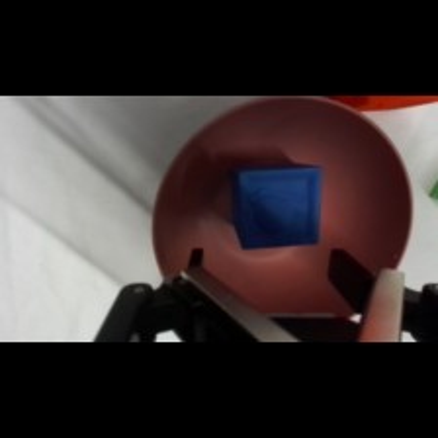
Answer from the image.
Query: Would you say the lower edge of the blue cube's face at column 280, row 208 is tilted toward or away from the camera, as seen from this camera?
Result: away from the camera
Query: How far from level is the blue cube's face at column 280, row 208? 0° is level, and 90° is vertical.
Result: 2 deg
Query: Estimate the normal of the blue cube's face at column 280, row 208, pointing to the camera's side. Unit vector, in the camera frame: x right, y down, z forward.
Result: (0.01, 0.25, -0.97)
